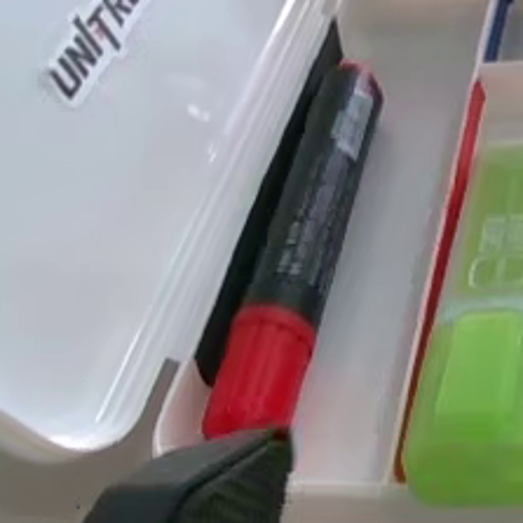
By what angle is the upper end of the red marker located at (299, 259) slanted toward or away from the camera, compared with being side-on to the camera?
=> away from the camera by 42 deg
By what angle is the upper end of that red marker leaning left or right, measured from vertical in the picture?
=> right by 18 deg
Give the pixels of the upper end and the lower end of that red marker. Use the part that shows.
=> (361, 66) and (240, 446)
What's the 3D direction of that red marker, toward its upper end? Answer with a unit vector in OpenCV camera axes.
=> [0.26, -0.73, 0.63]
